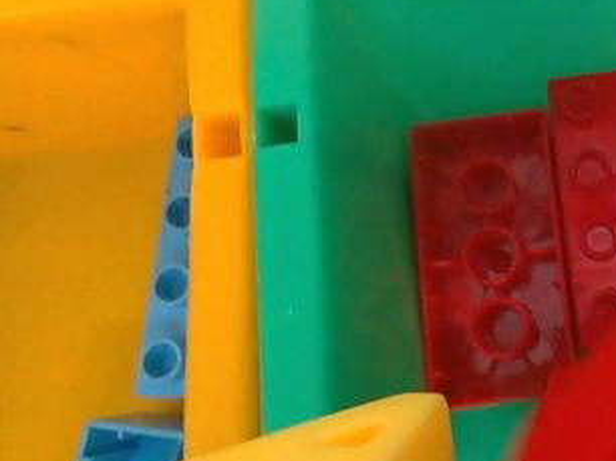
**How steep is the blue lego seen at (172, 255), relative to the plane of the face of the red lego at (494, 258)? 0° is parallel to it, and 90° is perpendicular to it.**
1°.

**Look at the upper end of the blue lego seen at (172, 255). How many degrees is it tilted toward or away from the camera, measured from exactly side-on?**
5° away from the camera.

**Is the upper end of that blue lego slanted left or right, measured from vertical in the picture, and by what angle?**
5° right.

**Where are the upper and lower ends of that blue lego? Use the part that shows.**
(185, 119) and (160, 398)

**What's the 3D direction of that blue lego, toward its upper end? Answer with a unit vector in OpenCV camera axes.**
[0.03, -0.99, 0.12]

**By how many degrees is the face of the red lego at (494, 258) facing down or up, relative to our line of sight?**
4° up.

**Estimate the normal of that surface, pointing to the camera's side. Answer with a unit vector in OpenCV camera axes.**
[-0.25, -0.11, -0.96]

